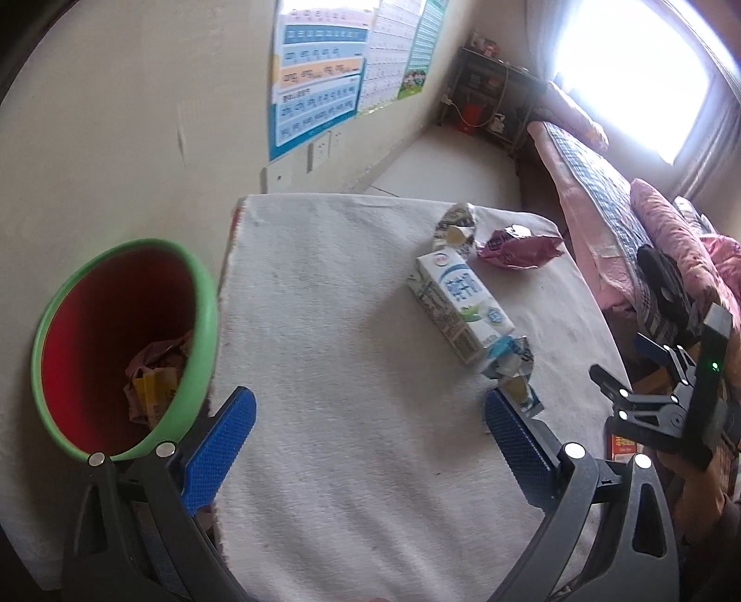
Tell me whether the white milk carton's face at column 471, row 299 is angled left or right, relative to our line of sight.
Right
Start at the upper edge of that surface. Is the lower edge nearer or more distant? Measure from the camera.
Nearer
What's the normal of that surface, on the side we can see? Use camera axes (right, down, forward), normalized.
[0.20, -0.55, -0.81]
